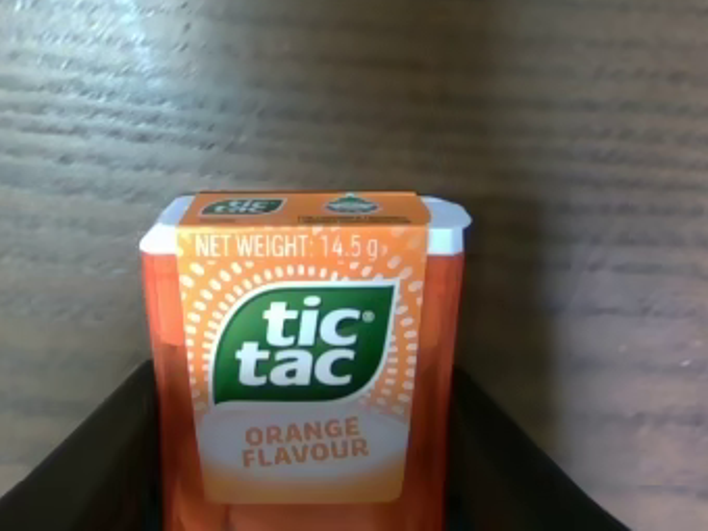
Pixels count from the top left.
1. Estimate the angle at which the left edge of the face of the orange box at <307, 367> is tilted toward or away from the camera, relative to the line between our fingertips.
2 degrees toward the camera
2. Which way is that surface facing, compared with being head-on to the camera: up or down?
down
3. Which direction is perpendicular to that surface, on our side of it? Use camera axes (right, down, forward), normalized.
(0.07, 0.34, -0.94)
